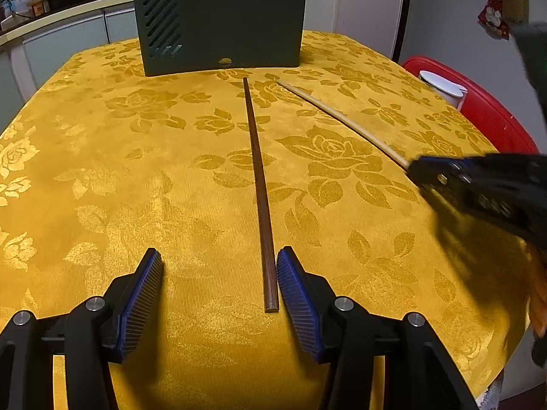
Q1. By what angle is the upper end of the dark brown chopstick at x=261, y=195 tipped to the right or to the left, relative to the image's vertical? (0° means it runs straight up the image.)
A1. to the left by 7°

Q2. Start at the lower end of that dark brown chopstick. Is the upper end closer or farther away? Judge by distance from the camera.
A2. farther away

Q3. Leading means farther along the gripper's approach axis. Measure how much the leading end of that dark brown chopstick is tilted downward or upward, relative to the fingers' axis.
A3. upward by 31°

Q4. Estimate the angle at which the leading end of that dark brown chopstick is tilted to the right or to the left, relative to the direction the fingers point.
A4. to the right by 2°

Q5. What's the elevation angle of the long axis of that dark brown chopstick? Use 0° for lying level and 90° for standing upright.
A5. 0°

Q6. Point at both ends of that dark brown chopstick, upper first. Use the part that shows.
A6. x=244, y=78 and x=272, y=312

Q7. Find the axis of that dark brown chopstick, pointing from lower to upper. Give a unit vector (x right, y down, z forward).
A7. (-0.11, -0.76, 0.64)

